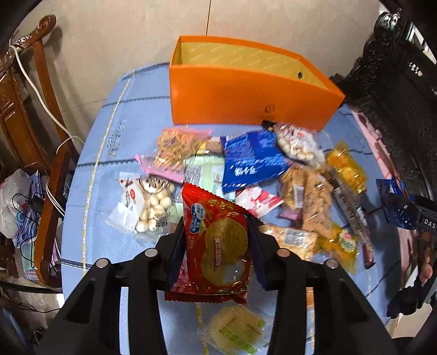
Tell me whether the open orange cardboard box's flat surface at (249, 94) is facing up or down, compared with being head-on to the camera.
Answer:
Down.
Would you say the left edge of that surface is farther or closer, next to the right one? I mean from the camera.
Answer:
Closer.
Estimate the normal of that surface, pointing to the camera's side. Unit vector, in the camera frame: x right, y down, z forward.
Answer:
(0.12, 0.88, -0.46)
